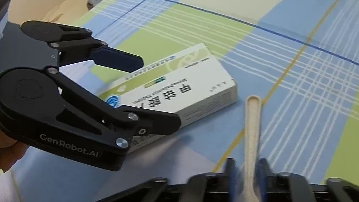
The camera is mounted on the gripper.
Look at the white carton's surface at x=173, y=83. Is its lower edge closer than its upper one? Yes
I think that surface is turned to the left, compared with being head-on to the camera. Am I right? Yes
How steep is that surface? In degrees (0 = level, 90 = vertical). 3 degrees
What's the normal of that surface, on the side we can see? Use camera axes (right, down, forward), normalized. [-0.23, -0.61, -0.76]
